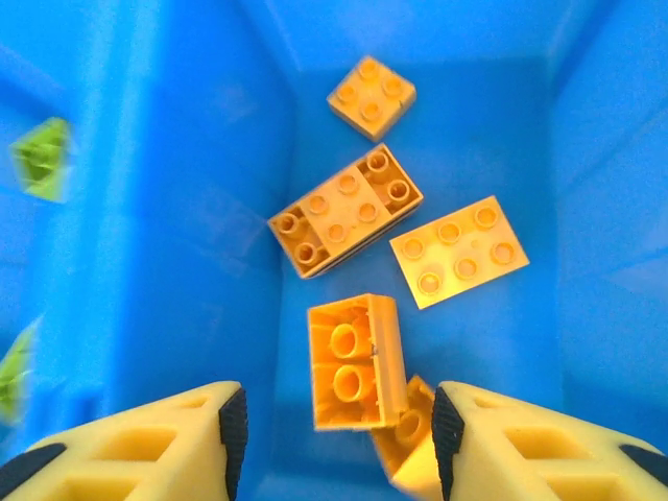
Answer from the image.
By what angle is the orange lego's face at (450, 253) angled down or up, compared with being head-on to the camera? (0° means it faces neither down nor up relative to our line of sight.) 9 degrees up
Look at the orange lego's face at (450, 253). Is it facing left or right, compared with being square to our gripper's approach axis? Left
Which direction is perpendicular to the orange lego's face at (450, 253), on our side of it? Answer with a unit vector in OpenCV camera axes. (-0.20, -0.16, -0.97)
